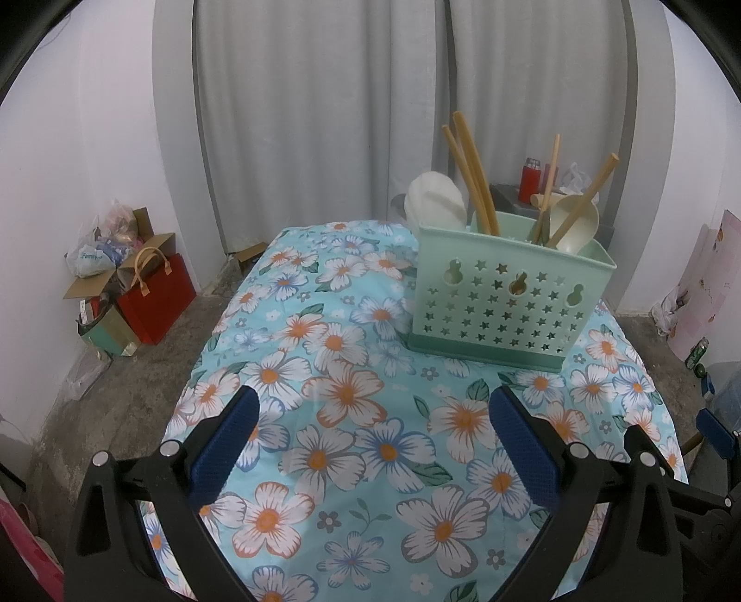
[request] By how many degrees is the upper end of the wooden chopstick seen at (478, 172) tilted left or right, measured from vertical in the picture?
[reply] 19° left
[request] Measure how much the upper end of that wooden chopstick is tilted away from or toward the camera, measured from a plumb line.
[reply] 3° toward the camera
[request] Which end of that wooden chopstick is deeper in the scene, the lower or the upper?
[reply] the lower end
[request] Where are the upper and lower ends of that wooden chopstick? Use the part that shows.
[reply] (454, 111) and (496, 235)
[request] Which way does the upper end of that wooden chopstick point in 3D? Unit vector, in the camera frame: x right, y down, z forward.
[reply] [-0.43, -0.75, -0.50]
